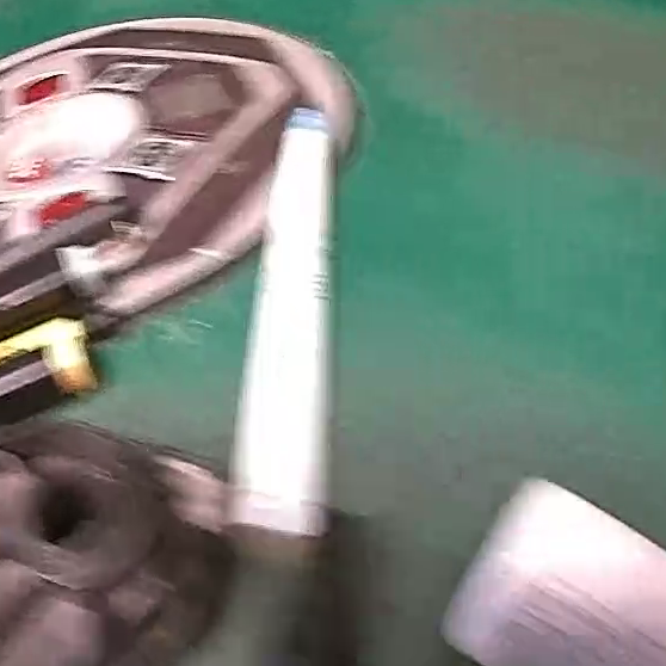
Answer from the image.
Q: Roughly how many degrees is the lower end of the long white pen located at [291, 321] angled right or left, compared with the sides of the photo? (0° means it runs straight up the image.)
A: left by 5 degrees
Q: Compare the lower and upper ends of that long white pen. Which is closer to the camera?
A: lower
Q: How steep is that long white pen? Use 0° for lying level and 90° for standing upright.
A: 0 degrees
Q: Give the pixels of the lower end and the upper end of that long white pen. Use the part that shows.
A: [274, 538] and [309, 108]
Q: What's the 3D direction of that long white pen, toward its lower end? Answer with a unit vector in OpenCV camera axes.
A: [-0.04, 0.77, -0.64]
